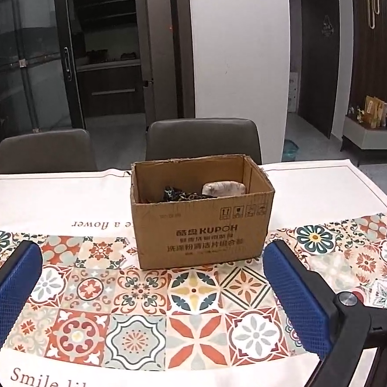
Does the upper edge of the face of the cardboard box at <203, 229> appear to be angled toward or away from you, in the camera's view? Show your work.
Normal (right, down, forward): (0.15, 0.55, -0.82)
Result: Toward
